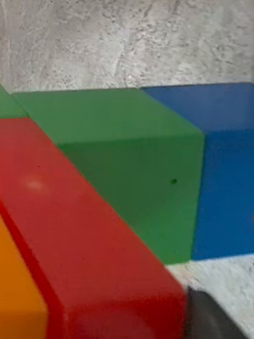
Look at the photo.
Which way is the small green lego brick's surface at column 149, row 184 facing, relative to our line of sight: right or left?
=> Right
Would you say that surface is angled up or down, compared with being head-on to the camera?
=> Down
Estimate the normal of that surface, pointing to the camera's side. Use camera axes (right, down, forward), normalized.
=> [0.42, 0.47, -0.77]
